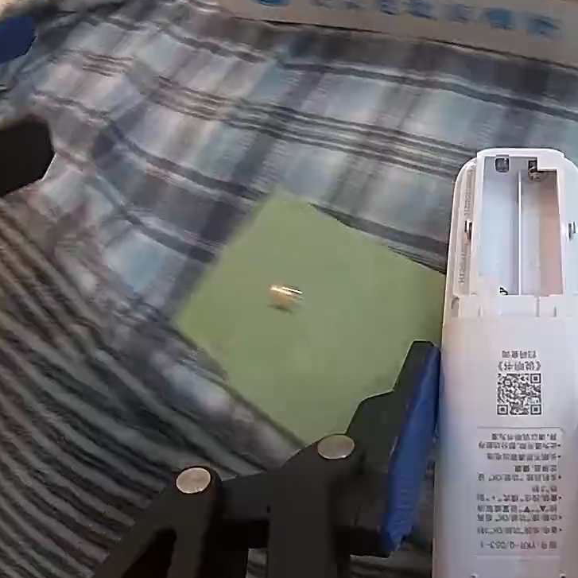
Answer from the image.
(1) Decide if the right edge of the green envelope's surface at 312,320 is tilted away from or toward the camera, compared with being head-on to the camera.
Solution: toward
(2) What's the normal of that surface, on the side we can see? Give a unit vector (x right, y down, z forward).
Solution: [-0.39, -0.37, -0.85]
